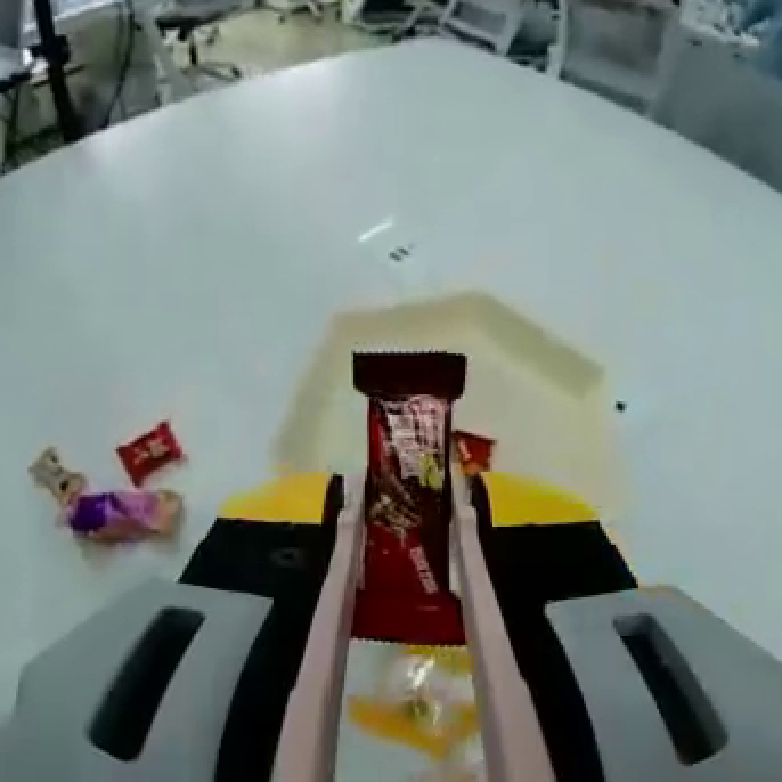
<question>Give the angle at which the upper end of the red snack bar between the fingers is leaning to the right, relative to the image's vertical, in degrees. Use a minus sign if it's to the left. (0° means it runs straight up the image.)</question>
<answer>2</answer>
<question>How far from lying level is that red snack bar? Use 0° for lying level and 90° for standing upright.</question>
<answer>15 degrees</answer>
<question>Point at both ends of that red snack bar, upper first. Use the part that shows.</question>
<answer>column 412, row 353 and column 404, row 644</answer>
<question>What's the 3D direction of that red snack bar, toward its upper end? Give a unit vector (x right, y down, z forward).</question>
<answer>[0.04, -0.95, 0.30]</answer>
